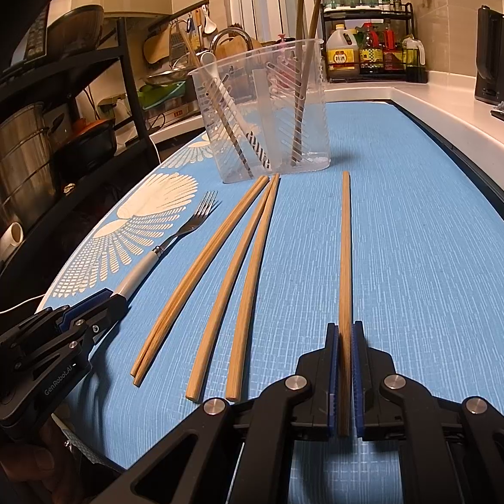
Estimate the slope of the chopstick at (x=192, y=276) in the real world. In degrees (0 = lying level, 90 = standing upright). 1°
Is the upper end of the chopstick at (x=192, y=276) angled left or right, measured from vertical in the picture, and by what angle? Right by 33°
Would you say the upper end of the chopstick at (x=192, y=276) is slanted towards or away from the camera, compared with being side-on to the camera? Away from the camera
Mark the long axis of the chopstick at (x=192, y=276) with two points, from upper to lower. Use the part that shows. (x=267, y=177) and (x=134, y=384)
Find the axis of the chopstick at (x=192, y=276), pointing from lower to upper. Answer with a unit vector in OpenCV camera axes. (0.37, -0.64, 0.67)
